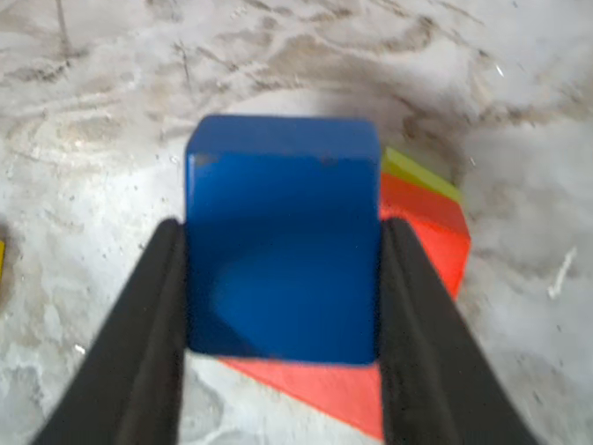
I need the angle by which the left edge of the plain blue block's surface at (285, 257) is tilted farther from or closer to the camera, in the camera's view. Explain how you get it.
Normal (right, down, forward): [-0.05, 0.48, -0.87]
Result: 4 degrees farther

